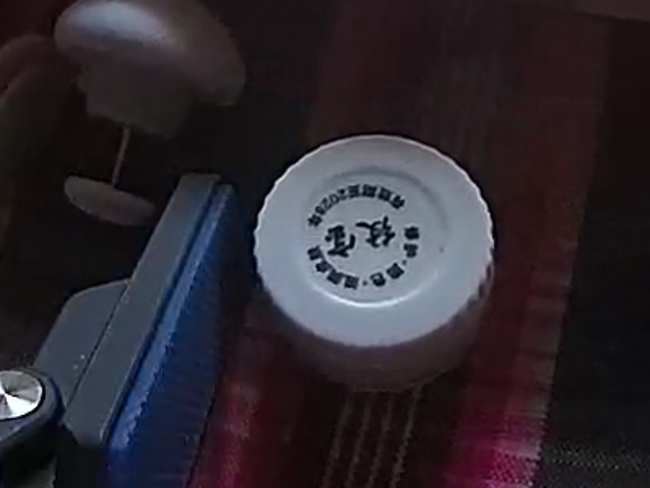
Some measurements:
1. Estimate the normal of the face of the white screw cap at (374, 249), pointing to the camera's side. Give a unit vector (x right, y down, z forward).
[-0.12, -0.29, -0.95]
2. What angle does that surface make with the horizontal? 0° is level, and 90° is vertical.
4°
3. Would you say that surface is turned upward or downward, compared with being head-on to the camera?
up
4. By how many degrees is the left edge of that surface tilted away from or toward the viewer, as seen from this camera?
away by 4°
